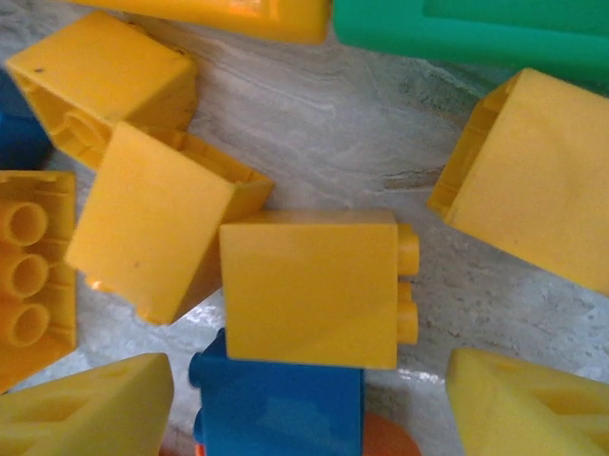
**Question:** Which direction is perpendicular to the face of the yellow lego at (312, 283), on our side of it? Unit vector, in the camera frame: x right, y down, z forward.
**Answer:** x=-0.19, y=0.14, z=-0.97

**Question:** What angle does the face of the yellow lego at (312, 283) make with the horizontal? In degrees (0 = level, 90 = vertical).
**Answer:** 1°.

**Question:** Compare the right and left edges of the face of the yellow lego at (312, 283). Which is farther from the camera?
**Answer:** The left edge.

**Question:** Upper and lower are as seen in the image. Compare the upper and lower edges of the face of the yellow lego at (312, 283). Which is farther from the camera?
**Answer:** The lower edge.

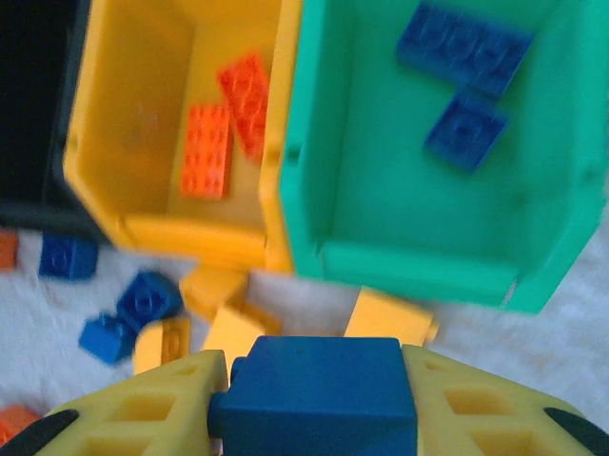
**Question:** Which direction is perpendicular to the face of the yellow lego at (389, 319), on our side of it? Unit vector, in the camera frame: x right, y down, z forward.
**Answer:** x=-0.28, y=-0.06, z=-0.96

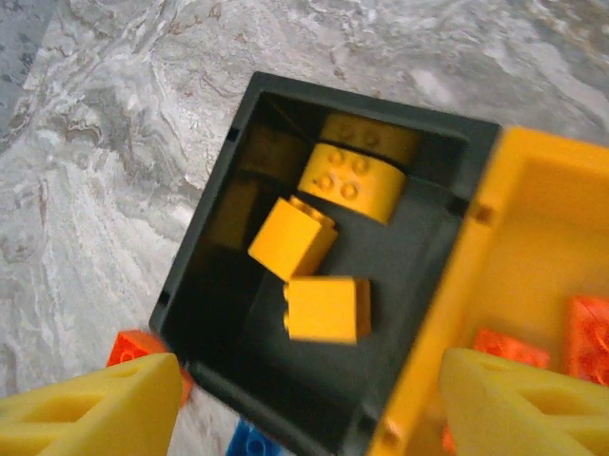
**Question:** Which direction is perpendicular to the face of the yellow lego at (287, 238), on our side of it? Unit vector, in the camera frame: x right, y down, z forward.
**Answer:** x=-0.37, y=-0.15, z=-0.91

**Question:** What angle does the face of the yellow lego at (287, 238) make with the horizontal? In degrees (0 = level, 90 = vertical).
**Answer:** 2°.

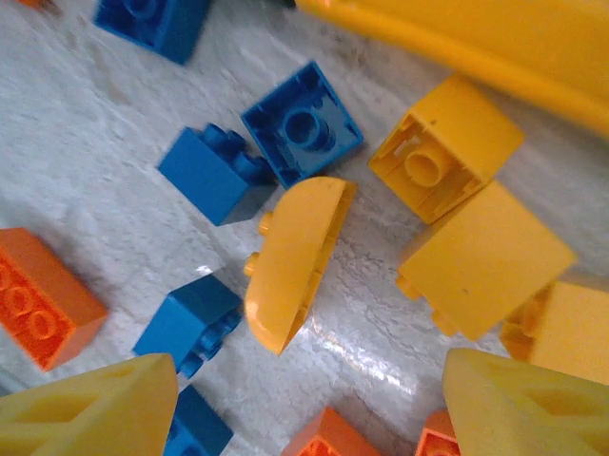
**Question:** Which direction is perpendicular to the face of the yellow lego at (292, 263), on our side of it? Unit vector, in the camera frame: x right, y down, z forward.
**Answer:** x=-0.29, y=0.09, z=-0.95

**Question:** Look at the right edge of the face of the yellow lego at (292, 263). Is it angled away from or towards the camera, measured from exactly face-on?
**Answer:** Towards the camera.

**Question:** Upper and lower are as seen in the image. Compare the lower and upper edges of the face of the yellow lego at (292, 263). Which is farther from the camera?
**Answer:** The lower edge.

